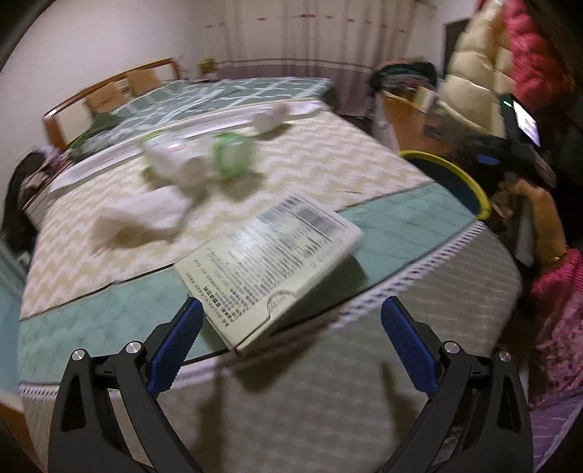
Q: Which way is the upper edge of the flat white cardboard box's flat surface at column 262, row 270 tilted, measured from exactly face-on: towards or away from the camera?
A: away
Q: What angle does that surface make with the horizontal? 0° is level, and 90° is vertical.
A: 3 degrees
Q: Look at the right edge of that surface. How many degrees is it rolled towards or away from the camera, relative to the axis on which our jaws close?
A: 2 degrees towards
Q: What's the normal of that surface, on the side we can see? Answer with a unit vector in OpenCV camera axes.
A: [-0.01, -0.63, -0.78]
